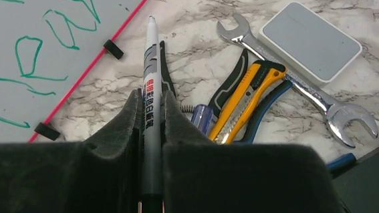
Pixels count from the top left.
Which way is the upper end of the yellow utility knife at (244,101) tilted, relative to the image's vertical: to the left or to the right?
right

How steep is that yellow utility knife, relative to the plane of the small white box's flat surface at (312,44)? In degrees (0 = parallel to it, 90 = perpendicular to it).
4 deg

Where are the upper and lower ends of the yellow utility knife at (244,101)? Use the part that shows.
(273,59) and (215,143)

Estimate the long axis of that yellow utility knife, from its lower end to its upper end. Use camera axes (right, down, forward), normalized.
x=0.59, y=-0.81, z=0.04

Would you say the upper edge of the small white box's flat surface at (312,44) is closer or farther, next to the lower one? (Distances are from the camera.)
farther

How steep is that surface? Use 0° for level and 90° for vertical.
0 deg

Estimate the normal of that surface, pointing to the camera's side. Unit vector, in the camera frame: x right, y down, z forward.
x=-0.12, y=-0.22, z=-0.97

